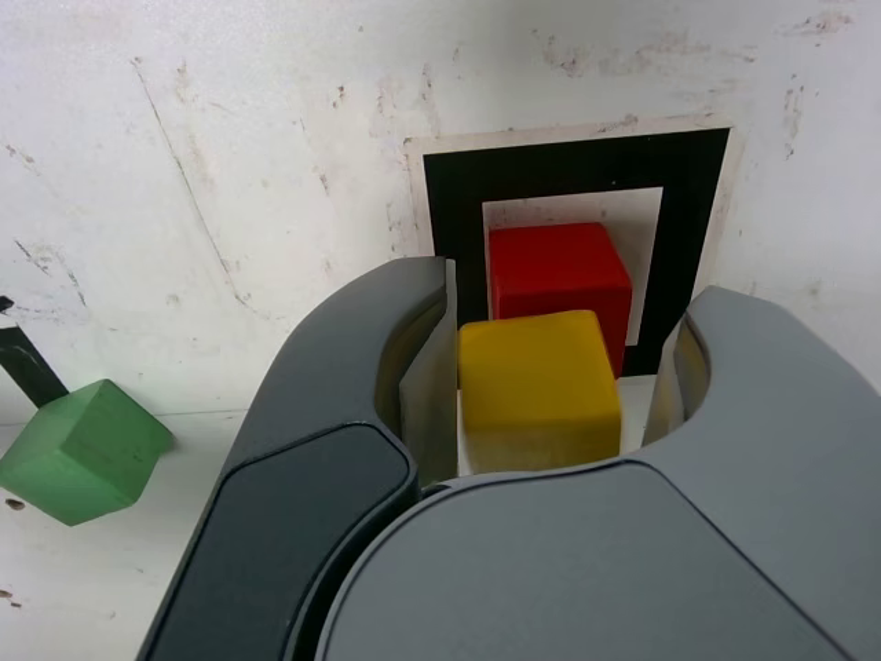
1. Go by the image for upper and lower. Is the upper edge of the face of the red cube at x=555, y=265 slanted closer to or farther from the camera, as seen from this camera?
Farther.
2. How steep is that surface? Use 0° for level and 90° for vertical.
88°.
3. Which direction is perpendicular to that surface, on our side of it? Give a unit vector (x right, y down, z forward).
(-0.11, -0.76, -0.65)
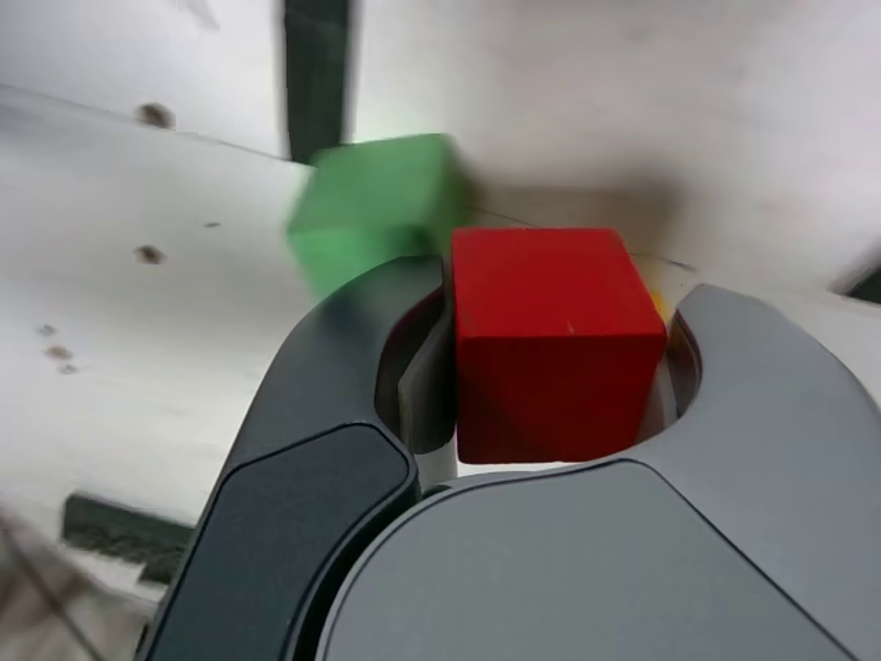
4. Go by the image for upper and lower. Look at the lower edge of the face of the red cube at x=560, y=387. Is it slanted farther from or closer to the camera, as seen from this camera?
Farther.
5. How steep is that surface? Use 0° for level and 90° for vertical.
15°.
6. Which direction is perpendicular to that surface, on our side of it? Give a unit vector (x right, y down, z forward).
(-0.04, 0.60, -0.80)
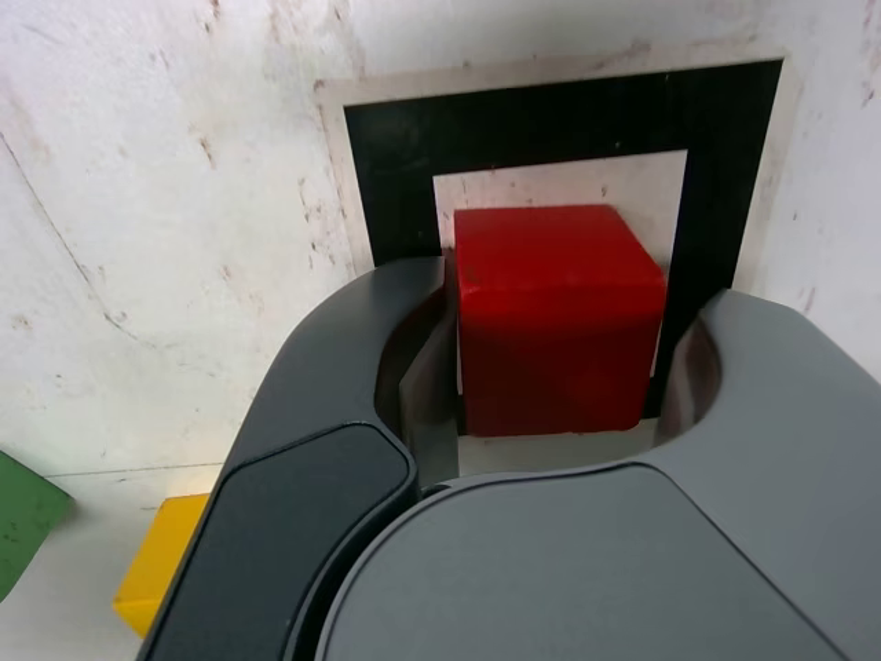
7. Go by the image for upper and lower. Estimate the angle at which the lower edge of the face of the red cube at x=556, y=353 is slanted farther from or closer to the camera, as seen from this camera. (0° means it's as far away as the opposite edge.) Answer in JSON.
{"direction": "farther", "degrees": 32}
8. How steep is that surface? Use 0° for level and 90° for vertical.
5°.
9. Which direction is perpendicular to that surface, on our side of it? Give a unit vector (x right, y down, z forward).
(-0.02, 0.49, -0.87)
